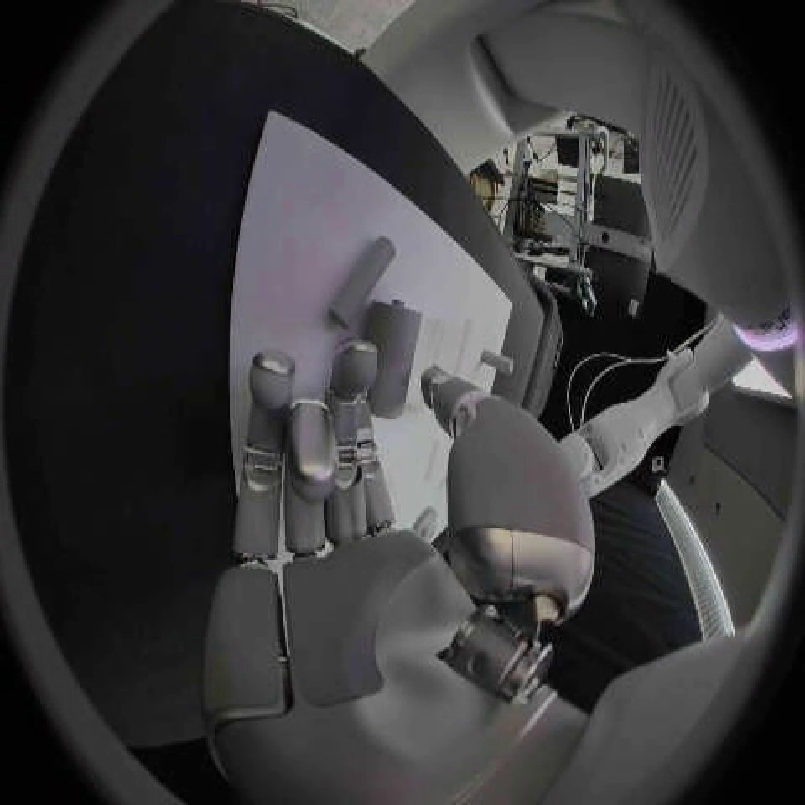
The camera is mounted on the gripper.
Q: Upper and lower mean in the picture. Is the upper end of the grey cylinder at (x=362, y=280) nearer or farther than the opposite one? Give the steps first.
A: Ends: upper (x=389, y=239); lower (x=337, y=321)
Axis, lower to upper (right, down, forward): (0.51, -0.84, 0.17)
Result: Farther.
